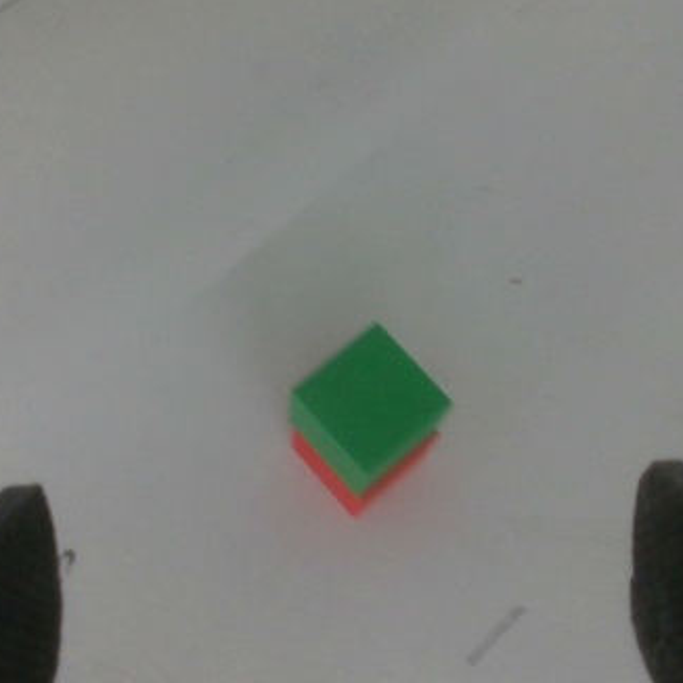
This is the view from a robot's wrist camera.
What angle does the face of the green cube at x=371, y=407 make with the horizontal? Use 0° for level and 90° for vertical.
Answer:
5°.
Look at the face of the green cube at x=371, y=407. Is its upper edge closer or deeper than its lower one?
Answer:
Deeper.
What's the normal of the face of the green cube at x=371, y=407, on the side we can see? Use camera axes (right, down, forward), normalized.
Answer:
[0.06, -0.29, -0.95]
